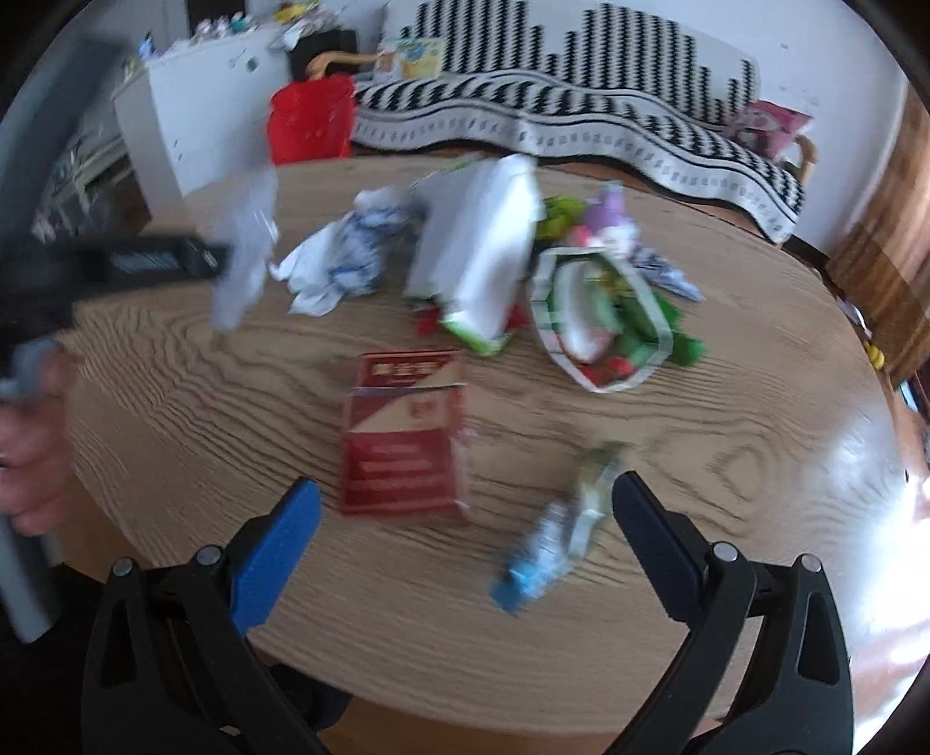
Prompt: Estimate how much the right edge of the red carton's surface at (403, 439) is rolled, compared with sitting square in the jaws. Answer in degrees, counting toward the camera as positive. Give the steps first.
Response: Normal (right, down, forward): (0.00, -0.57, -0.82)
Line between the fingertips: (1.00, 0.00, 0.00)
Result: 0

